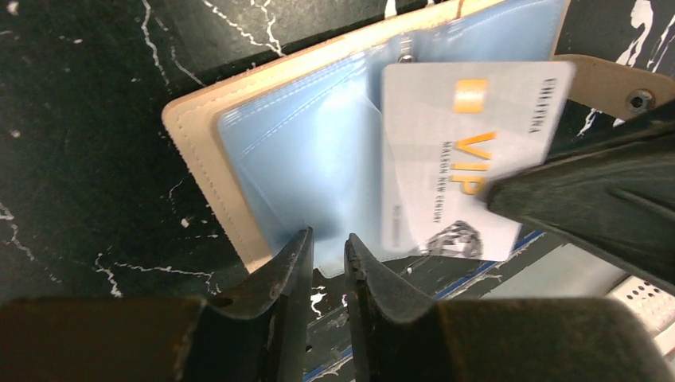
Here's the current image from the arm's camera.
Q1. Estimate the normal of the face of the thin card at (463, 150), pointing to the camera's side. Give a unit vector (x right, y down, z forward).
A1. x=-0.20, y=0.58, z=-0.79

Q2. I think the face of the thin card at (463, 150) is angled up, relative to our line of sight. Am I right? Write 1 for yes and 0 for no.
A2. 0

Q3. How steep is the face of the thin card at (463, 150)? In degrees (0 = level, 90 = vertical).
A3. 39°

